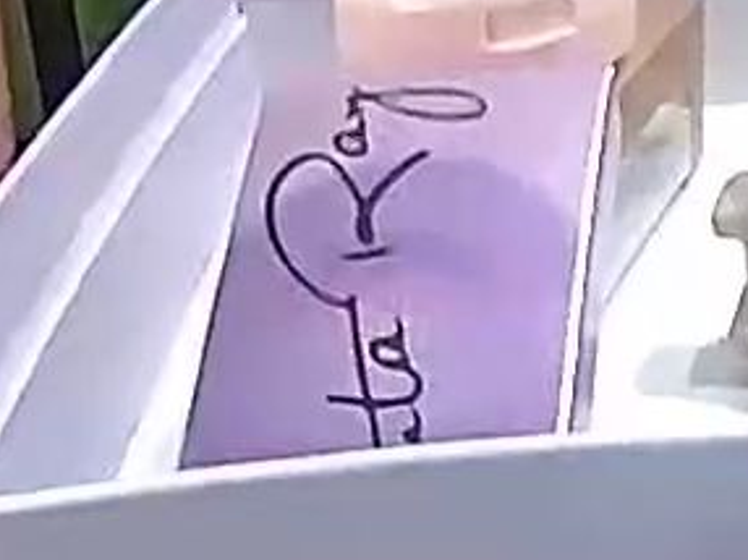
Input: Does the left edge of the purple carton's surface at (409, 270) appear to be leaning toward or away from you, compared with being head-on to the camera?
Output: away from me
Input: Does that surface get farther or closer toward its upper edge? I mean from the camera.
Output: farther
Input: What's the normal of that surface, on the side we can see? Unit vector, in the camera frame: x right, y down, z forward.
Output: x=-0.23, y=-0.55, z=-0.80
